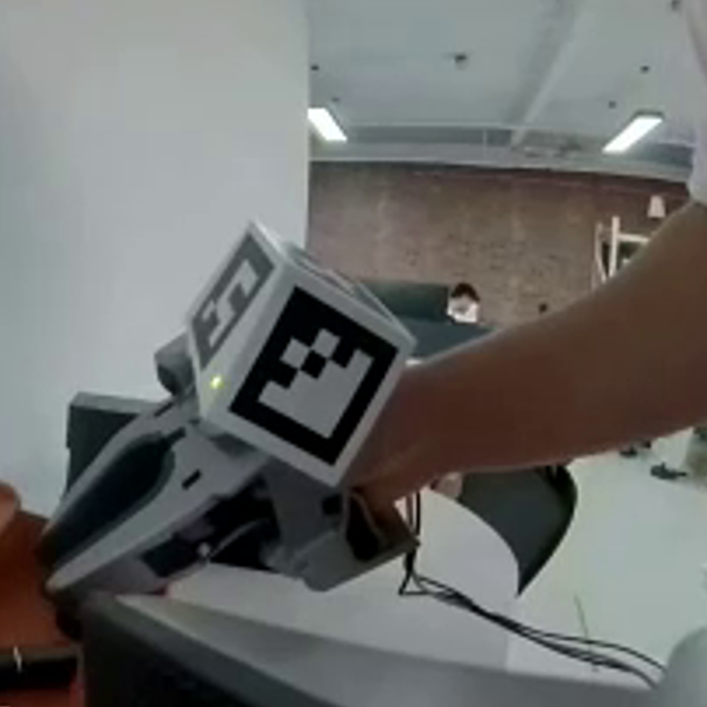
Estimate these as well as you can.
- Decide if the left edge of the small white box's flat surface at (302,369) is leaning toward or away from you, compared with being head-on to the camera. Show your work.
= Normal (right, down, forward): x=0.51, y=0.17, z=-0.84
Result: toward
